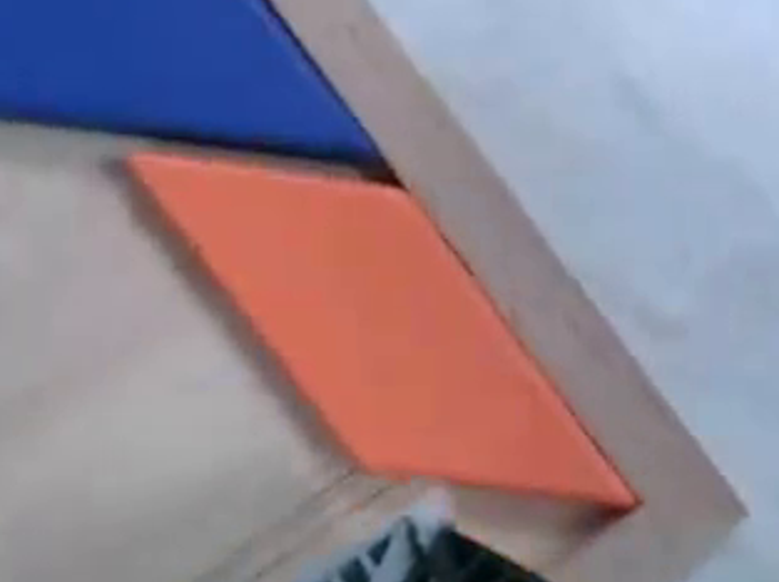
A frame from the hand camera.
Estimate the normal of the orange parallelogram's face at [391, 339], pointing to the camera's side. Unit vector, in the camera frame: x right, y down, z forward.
[-0.10, 0.02, -1.00]
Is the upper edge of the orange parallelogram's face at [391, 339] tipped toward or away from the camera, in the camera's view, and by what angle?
4° toward
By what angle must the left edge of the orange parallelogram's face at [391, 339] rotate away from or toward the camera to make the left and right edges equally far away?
turn it 5° toward the camera
